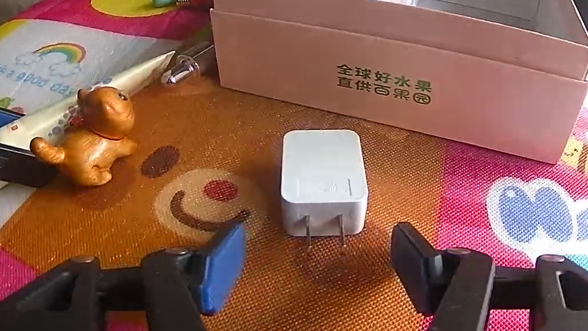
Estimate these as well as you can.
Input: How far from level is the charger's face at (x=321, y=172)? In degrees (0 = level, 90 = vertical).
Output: 1 degree
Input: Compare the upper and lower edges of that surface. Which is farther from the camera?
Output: Upper
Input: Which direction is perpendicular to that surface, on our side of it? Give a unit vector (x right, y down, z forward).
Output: [-0.03, -0.72, -0.69]
